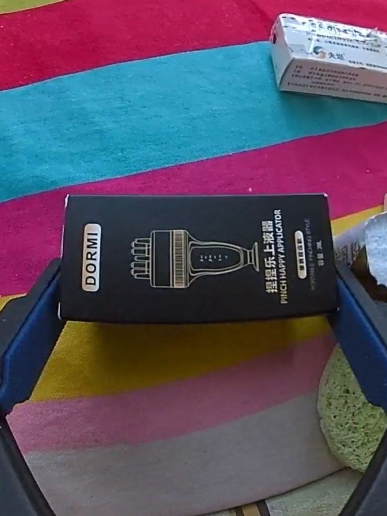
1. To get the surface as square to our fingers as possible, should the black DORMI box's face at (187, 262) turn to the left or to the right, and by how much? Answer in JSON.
{"turn": "left", "degrees": 3}
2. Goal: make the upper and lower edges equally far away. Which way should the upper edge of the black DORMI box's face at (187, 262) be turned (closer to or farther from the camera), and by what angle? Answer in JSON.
{"turn": "closer", "degrees": 9}
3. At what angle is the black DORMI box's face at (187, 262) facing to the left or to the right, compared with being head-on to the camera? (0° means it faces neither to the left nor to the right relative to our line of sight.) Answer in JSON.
{"direction": "right", "degrees": 2}
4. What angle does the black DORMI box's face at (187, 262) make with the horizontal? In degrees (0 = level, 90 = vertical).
1 deg
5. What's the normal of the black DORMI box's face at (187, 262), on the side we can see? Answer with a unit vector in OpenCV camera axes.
x=0.05, y=-0.16, z=-0.99
